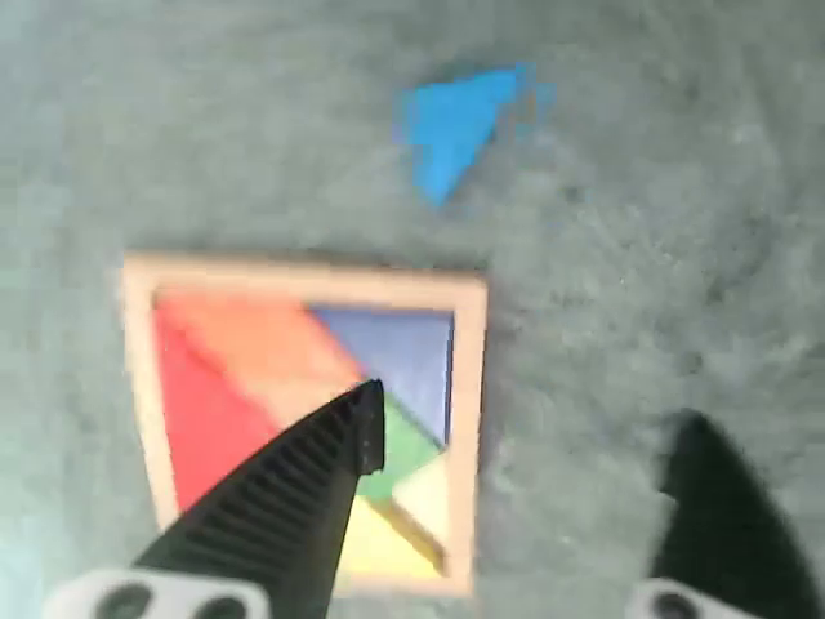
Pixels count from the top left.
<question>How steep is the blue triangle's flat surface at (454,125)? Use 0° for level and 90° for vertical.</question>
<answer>0 degrees</answer>
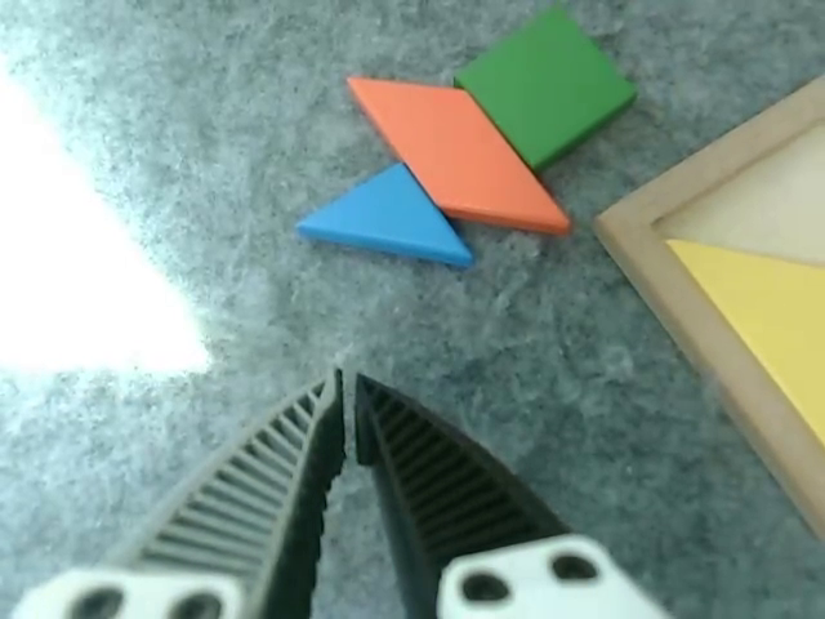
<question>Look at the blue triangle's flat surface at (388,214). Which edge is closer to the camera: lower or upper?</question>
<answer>The lower edge</answer>
